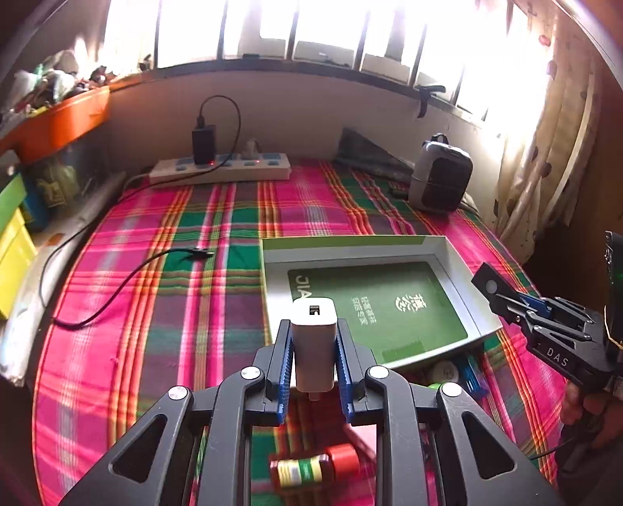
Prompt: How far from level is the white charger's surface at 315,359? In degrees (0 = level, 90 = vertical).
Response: 61 deg

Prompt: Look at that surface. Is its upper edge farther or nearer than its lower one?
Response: nearer

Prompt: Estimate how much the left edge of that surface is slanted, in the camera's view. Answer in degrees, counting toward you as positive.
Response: 1

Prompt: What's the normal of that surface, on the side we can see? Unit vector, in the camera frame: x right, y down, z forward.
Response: x=0.00, y=0.24, z=-0.97

